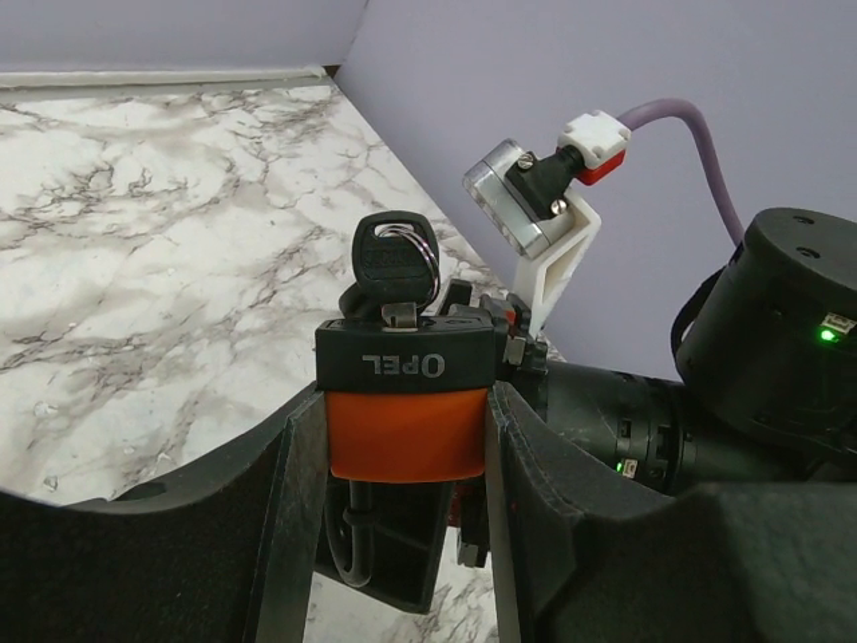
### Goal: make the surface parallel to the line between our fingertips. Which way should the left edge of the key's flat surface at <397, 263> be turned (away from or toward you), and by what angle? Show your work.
Normal (right, down, forward): [0.06, 0.12, -0.99]
Line between the fingertips: [1.00, -0.01, 0.00]
Result: turn it 3° away from me

